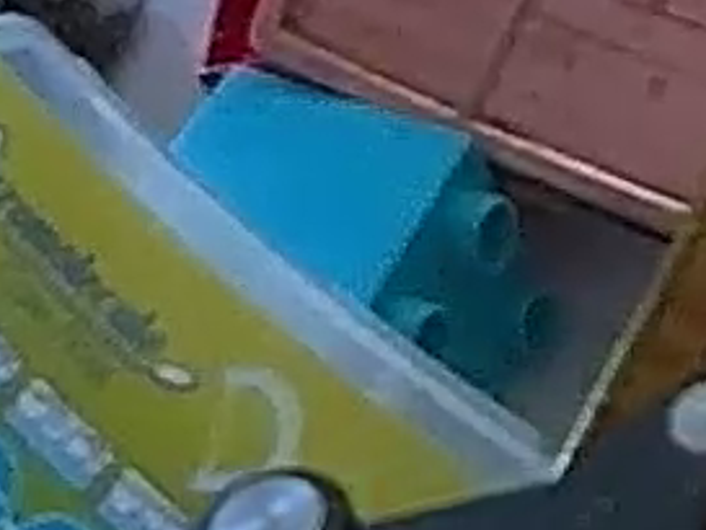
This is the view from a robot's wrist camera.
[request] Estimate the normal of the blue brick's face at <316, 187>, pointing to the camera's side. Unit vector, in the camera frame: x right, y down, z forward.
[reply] [-0.36, -0.59, -0.72]
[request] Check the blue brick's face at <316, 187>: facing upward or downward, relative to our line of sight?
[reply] up
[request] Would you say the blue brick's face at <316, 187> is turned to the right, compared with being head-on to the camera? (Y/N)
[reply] N
